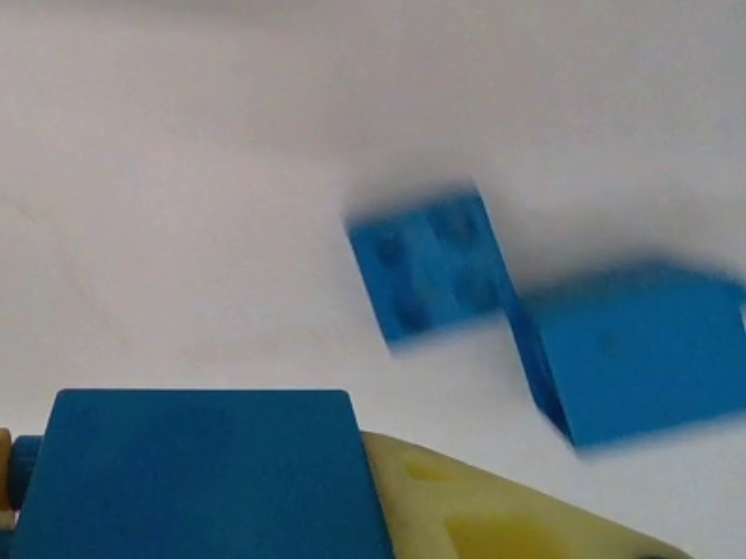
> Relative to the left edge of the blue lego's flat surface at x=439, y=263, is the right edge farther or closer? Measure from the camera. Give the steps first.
Normal (right, down, forward): x=0.08, y=0.17, z=-0.98
Result: Farther
